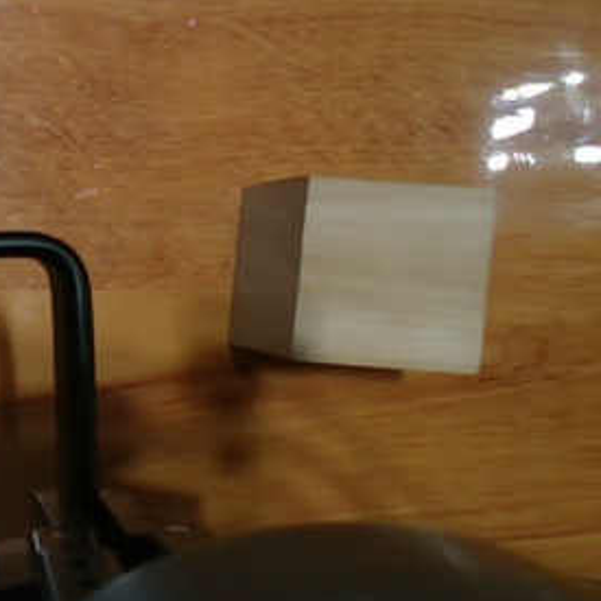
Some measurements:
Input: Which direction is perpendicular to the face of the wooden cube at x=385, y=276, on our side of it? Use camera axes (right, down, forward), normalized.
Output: [0.40, 0.04, -0.92]
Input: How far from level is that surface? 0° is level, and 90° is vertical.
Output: 0 degrees
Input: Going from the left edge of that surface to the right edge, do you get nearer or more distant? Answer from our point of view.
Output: more distant
